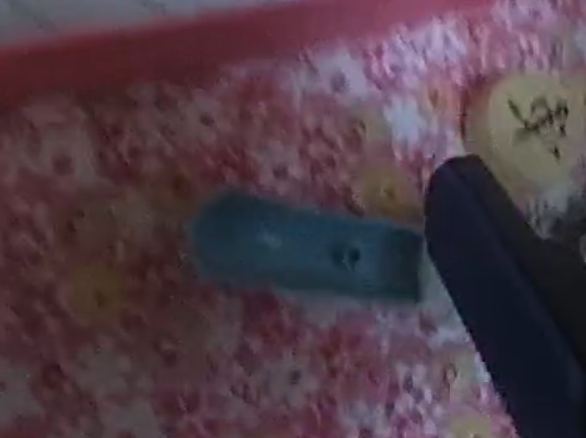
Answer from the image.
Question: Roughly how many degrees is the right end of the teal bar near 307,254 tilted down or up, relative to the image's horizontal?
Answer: 11 deg down.

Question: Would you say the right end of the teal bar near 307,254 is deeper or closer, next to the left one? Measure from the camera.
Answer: Deeper.

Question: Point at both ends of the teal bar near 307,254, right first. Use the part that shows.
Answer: 427,273 and 189,229

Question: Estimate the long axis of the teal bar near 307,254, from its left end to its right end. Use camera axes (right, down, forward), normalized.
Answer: x=0.86, y=0.20, z=0.47

